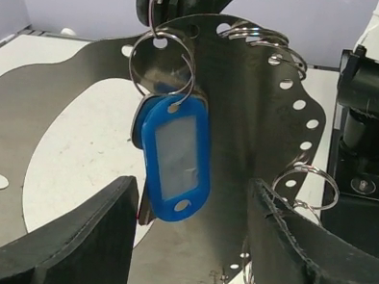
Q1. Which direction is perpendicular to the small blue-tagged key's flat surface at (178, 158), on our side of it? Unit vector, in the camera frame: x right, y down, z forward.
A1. (0.31, 0.43, -0.85)

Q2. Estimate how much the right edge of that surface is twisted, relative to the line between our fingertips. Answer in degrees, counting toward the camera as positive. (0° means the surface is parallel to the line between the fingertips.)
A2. -21

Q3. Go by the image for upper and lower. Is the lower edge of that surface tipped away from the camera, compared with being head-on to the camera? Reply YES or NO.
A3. YES

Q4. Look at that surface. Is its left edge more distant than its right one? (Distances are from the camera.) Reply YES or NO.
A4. NO

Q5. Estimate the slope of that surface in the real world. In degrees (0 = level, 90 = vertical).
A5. 81 degrees

